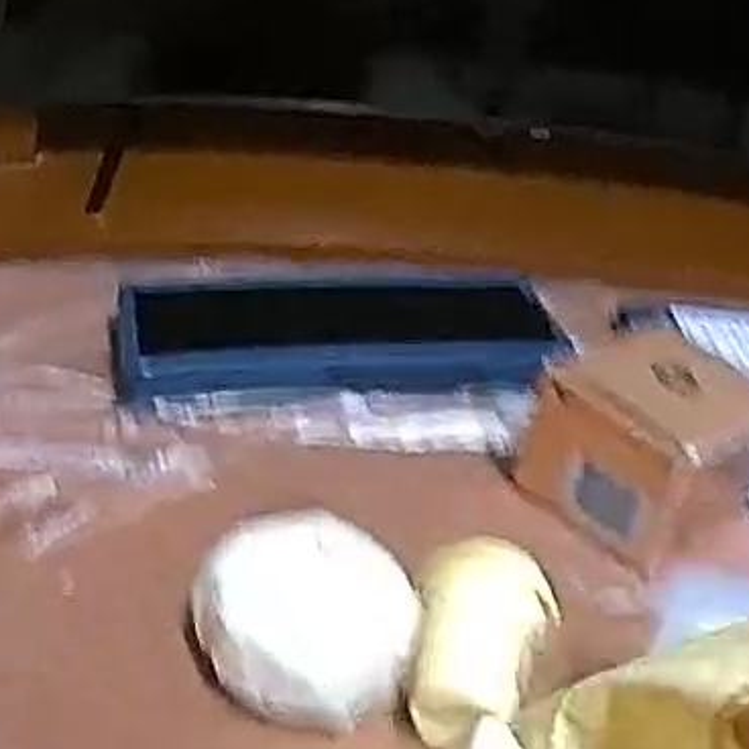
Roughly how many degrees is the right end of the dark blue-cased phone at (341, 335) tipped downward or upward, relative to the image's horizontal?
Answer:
Up by 1 degree.
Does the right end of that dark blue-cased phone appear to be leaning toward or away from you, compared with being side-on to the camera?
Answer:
Away.
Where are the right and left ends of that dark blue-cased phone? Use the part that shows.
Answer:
(573, 338) and (111, 343)
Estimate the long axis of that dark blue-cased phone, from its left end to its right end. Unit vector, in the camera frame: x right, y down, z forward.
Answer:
x=0.97, y=0.01, z=0.25
